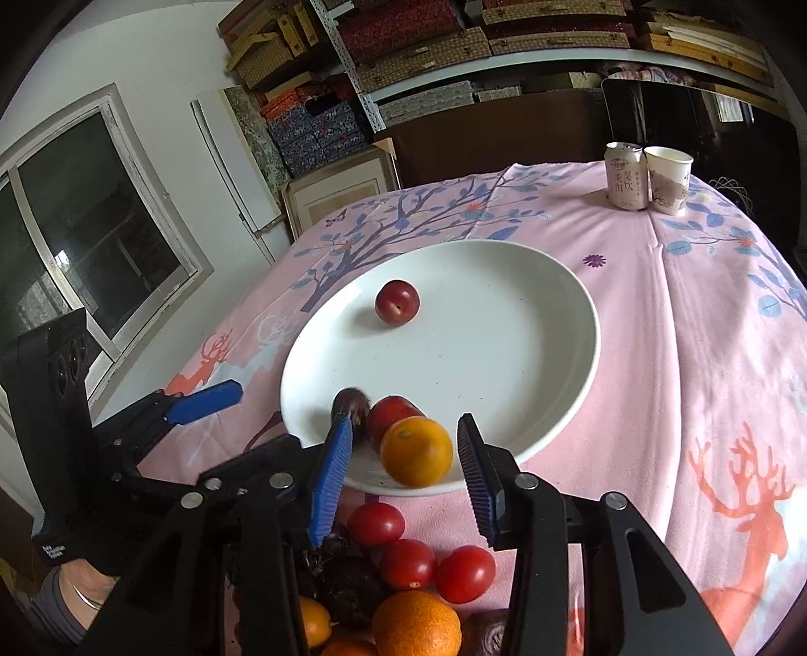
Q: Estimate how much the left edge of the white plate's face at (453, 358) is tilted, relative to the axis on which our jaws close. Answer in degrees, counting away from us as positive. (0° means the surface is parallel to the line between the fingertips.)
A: 21
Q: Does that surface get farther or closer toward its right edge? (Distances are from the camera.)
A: closer
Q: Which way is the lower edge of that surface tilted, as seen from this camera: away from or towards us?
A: towards
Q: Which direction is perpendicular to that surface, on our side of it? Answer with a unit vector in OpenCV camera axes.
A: [-0.36, -0.69, -0.63]
